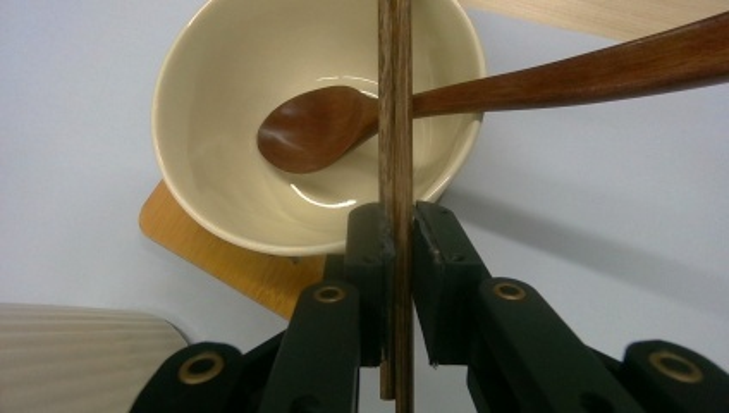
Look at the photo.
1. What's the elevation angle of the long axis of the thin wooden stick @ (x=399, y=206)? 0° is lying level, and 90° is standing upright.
9 deg
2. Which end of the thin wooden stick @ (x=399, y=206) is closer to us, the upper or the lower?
lower
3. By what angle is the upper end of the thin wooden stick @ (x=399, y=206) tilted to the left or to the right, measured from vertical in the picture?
left by 1 deg
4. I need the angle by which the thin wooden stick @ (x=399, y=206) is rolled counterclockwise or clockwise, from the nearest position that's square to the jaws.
CCW by 1 deg
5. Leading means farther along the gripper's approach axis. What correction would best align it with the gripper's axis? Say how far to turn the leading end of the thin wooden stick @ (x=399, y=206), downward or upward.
turn it down by 66 deg
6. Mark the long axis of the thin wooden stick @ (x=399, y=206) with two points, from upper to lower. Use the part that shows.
(x=395, y=0) and (x=404, y=412)
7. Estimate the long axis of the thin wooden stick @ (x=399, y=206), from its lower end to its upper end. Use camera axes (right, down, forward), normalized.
[-0.01, -0.99, 0.11]
